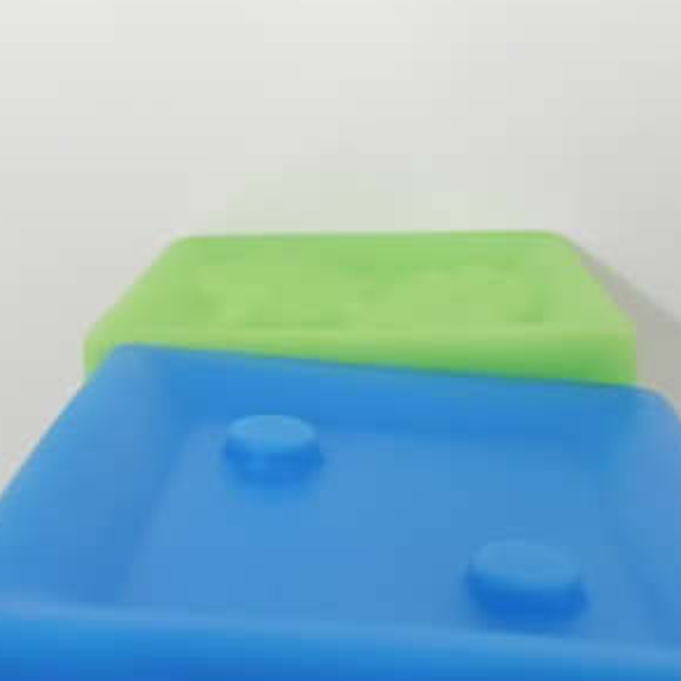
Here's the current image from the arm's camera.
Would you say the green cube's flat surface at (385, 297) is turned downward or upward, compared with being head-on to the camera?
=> Up
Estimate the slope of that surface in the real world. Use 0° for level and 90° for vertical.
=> 90 degrees
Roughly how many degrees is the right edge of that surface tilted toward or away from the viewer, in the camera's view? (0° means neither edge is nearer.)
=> 0 degrees
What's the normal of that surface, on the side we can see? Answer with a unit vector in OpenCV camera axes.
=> x=-0.01, y=-0.96, z=-0.27
